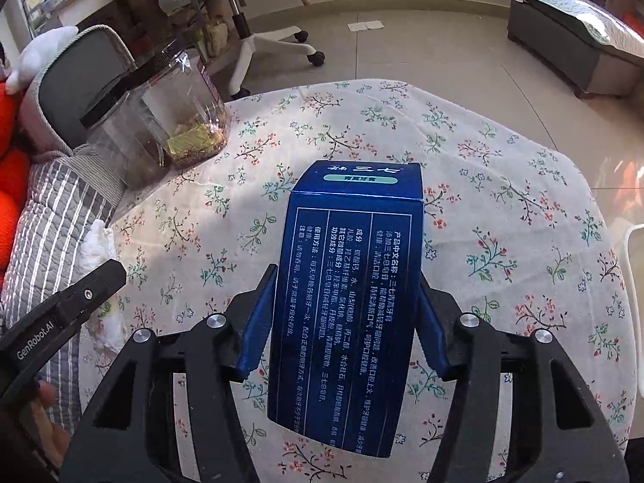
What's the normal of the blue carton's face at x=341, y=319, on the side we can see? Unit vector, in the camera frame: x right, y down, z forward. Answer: x=-0.24, y=-0.11, z=-0.96
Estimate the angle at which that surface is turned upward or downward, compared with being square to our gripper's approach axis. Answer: Upward by 29°.
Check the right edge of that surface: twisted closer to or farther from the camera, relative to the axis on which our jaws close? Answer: Closer to the camera.
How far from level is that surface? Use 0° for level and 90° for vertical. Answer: 18°.
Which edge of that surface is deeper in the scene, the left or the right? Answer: The left edge.
